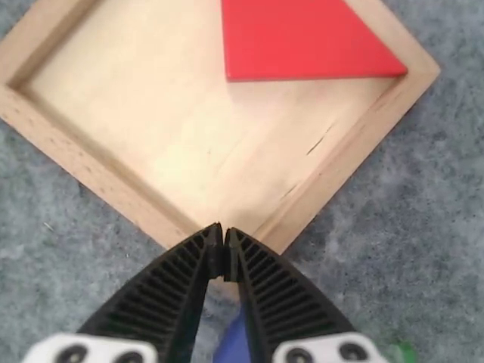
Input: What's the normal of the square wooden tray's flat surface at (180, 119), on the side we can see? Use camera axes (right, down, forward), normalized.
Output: [0.10, 0.12, -0.99]
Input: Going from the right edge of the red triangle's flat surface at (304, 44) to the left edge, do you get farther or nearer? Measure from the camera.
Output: Nearer.
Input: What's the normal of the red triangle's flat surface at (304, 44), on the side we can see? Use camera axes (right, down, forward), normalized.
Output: [0.09, 0.11, -0.99]
